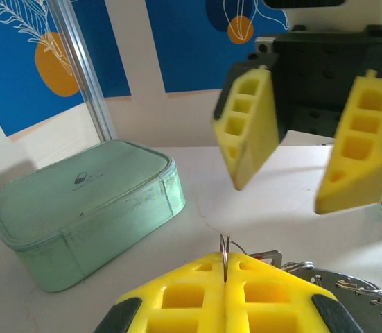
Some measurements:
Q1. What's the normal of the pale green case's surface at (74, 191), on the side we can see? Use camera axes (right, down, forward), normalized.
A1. (-0.18, -0.87, -0.47)

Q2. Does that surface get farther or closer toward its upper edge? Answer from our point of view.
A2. farther

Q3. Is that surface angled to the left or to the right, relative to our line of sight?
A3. left

